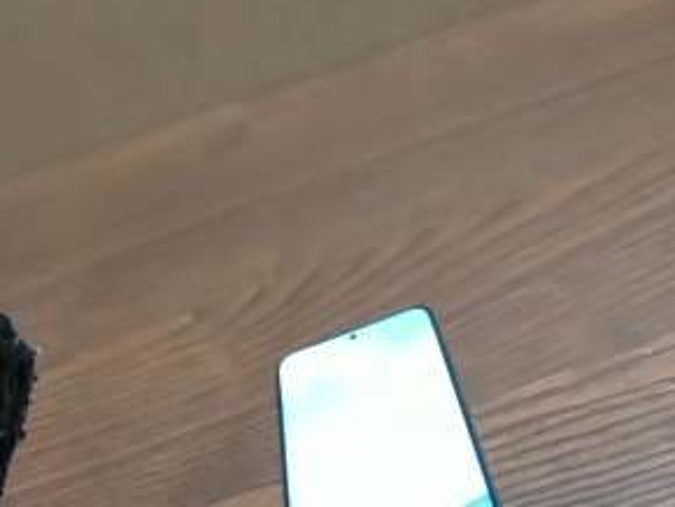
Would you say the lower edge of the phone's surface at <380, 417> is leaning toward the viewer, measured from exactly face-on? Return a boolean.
True
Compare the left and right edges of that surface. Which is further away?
Left
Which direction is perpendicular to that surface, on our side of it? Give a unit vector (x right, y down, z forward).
(-0.32, -0.73, -0.60)
